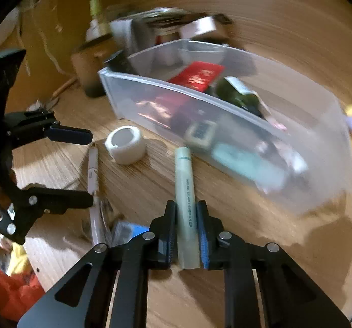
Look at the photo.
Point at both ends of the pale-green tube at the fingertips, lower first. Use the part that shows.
(189, 268) and (182, 147)
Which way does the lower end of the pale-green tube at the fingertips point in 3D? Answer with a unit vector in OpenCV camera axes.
(0.03, 0.85, -0.53)
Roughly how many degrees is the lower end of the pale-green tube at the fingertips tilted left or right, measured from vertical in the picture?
Right by 3 degrees
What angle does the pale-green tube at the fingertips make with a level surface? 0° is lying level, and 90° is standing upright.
2 degrees
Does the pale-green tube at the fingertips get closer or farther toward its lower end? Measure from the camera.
Closer
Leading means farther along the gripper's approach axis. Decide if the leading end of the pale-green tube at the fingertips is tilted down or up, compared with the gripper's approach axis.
Up
